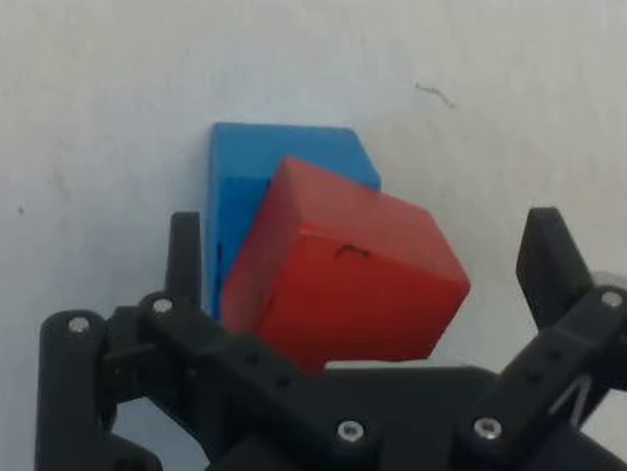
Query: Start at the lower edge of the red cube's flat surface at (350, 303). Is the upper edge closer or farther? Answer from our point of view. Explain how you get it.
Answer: Normal (right, down, forward): x=0.05, y=0.48, z=-0.87
Result: closer
